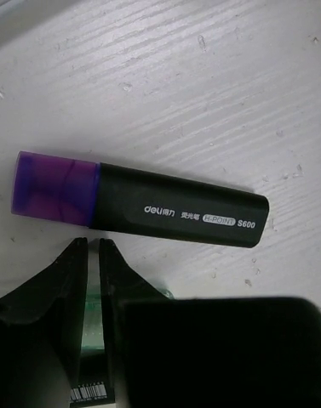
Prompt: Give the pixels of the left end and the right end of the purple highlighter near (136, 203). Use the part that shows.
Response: (14, 181) and (265, 226)

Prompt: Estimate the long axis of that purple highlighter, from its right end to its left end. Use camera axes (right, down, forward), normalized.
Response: x=-0.95, y=-0.17, z=-0.27

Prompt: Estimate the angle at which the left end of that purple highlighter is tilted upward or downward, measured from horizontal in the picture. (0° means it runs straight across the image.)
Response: 10° up

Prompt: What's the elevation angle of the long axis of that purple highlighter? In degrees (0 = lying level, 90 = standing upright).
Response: 2°

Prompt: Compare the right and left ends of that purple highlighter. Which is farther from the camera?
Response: Right

